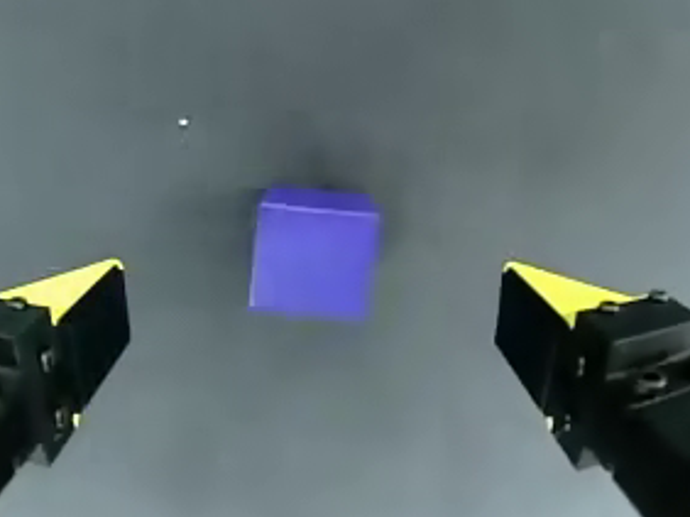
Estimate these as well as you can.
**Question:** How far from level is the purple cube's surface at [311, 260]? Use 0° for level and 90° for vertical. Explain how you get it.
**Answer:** Normal (right, down, forward): [0.05, 0.31, -0.95]
Up: [0.07, 0.29, -0.95]
Result: 1°

